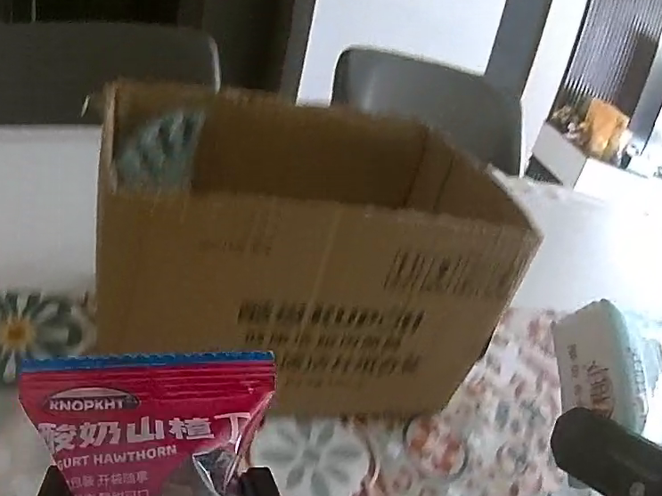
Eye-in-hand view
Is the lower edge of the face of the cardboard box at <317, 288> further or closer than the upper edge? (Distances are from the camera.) Further
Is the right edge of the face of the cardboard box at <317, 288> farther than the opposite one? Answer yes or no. Yes
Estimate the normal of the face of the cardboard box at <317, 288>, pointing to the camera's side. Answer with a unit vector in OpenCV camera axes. x=0.27, y=0.59, z=-0.76
